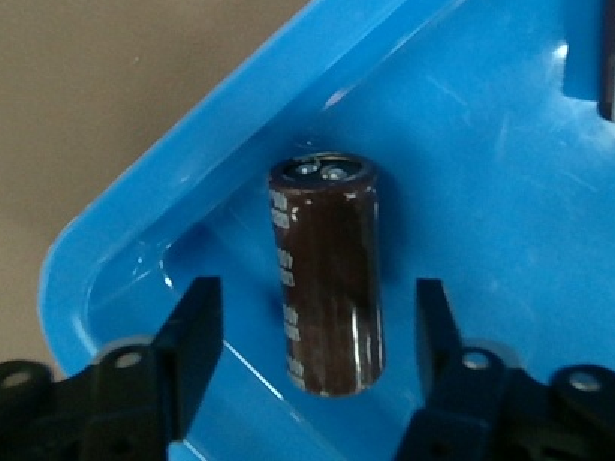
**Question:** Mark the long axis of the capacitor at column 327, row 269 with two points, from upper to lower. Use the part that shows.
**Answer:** column 319, row 153 and column 337, row 396

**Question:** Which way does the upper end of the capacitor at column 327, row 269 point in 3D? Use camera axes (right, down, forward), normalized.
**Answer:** (-0.08, -0.91, -0.41)

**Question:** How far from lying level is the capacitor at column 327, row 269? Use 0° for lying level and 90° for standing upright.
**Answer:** 0°

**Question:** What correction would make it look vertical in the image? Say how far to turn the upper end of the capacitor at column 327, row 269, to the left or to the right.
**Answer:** turn it 4° to the right

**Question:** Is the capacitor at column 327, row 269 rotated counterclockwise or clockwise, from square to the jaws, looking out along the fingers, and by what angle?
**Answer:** 2° counterclockwise

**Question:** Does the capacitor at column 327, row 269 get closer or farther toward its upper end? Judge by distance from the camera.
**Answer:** closer

